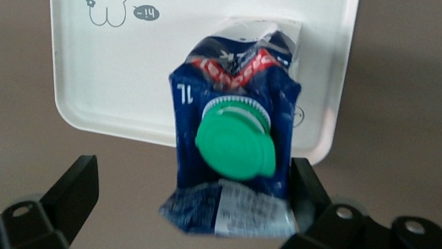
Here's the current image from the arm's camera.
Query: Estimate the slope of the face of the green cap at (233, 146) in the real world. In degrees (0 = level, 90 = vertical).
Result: 5°
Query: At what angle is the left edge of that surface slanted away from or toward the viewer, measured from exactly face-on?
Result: 15° away
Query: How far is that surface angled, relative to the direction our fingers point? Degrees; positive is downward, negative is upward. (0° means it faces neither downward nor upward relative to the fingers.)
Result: 7
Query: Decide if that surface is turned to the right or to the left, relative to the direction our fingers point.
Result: left
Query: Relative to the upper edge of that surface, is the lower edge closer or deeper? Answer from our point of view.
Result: deeper
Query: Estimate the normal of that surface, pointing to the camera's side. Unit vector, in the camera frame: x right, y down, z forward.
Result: (-0.26, 0.44, -0.86)
